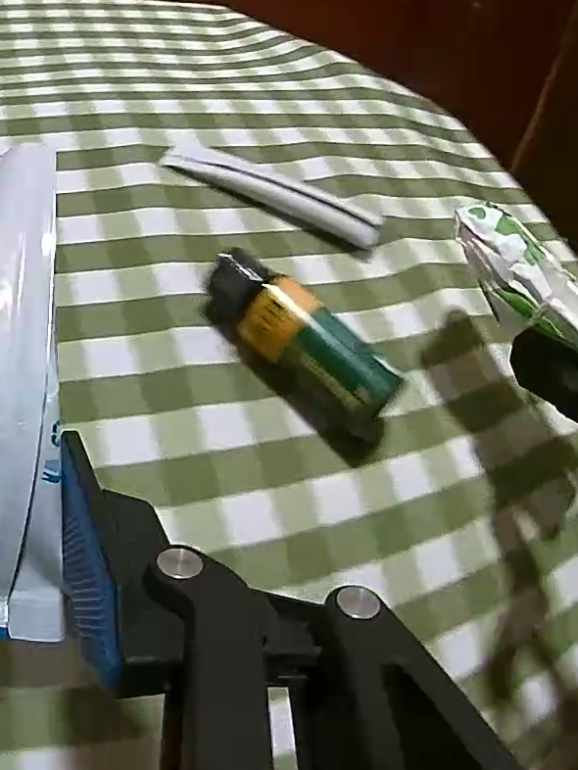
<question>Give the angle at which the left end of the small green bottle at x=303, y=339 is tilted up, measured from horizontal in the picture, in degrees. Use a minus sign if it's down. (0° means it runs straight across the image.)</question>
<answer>39</answer>
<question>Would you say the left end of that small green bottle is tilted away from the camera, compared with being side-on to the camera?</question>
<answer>Yes</answer>
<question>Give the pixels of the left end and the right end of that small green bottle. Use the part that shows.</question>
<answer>x=211, y=267 and x=390, y=414</answer>
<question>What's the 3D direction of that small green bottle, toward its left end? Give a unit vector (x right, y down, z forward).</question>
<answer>x=-0.76, y=-0.63, z=0.14</answer>
